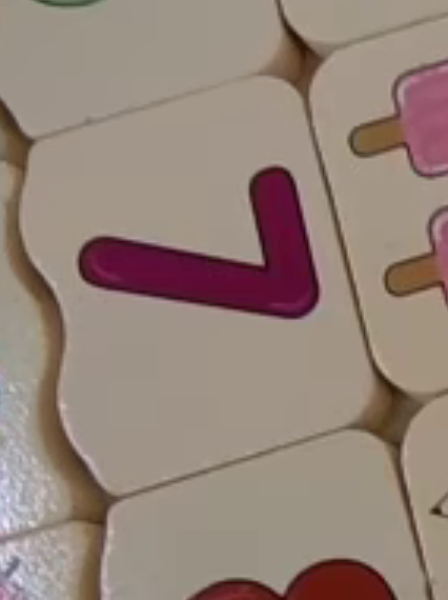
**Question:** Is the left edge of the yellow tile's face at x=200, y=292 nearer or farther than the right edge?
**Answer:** farther

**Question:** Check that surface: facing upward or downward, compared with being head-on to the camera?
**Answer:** up

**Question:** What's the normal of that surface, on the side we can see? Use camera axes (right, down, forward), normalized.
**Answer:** x=-0.45, y=-0.29, z=-0.85

